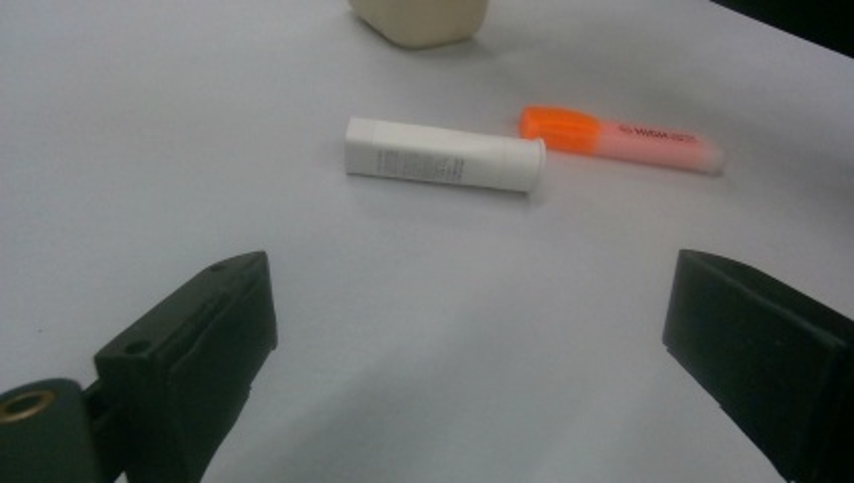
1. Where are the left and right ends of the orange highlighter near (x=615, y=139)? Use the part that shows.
(x=520, y=121) and (x=725, y=161)
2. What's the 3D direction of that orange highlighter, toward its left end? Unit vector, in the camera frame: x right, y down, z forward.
x=-0.98, y=-0.16, z=-0.07
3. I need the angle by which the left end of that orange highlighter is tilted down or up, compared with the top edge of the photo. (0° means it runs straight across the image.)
Up by 11°.
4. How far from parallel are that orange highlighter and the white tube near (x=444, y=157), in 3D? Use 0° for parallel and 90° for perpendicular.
5°.
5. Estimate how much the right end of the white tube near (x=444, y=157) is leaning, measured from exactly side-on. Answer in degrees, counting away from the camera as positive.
5
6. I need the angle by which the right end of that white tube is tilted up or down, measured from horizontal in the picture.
Down by 5°.
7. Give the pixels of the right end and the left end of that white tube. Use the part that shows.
(x=543, y=166) and (x=346, y=149)
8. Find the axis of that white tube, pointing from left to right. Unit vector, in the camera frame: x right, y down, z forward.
x=1.00, y=0.08, z=0.06
